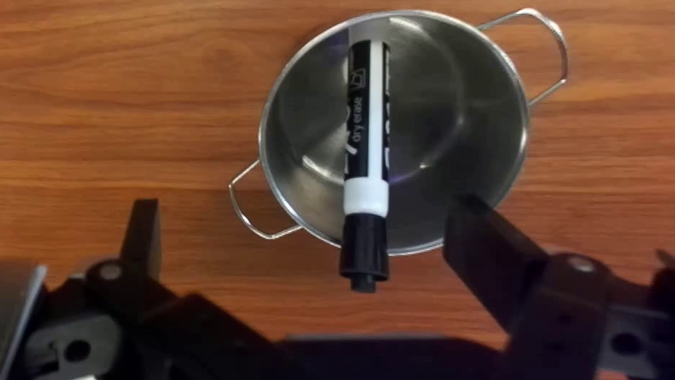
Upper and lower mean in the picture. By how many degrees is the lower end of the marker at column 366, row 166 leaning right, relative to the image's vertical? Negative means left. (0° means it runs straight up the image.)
-1
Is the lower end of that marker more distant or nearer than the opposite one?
Nearer
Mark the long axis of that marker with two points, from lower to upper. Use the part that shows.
column 364, row 292 and column 368, row 40
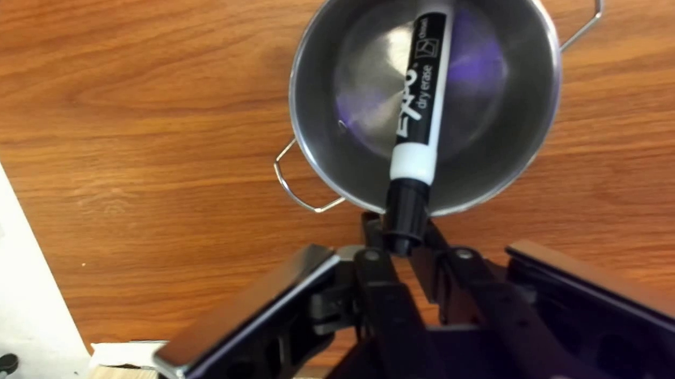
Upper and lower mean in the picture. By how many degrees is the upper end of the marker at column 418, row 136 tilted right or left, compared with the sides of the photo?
Right by 8 degrees
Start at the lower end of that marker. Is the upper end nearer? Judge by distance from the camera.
No
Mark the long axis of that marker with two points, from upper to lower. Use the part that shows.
column 437, row 2 and column 401, row 255
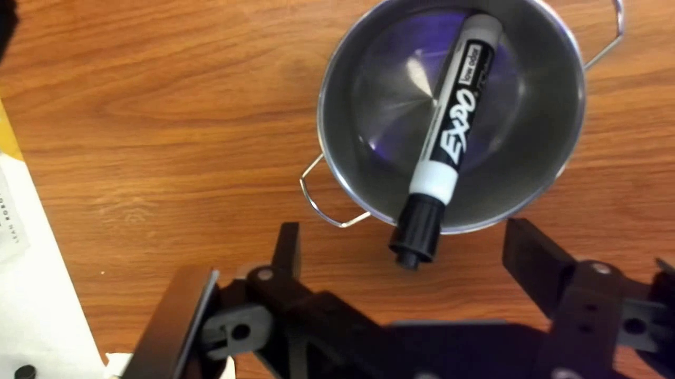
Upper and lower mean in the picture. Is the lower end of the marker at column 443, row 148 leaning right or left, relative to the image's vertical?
Left
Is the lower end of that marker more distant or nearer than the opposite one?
Nearer
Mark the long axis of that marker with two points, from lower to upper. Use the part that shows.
column 405, row 267 and column 487, row 14
